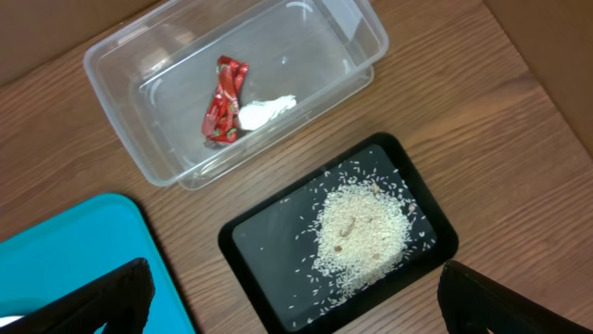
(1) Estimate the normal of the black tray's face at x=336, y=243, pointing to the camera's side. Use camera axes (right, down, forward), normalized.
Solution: x=-0.01, y=-0.08, z=-1.00
